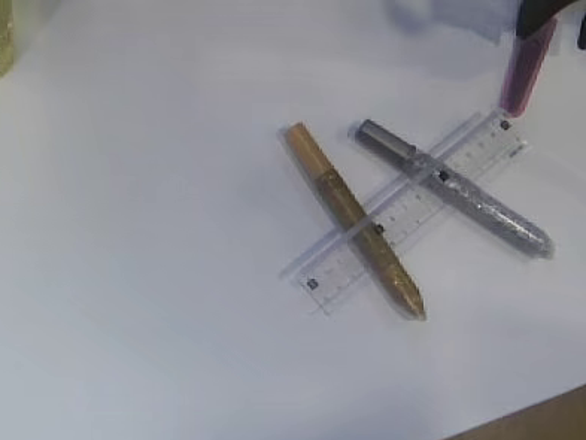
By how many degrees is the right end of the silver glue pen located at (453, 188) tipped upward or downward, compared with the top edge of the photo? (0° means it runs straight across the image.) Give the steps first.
Ends: right (552, 255); left (360, 126)
Result: 34 degrees downward.
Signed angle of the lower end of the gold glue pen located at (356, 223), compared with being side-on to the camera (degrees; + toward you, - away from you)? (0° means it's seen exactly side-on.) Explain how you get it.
Ends: lower (422, 320); upper (290, 127)
Axis, upper to lower (right, down, forward): [0.55, 0.83, -0.10]
Result: 3
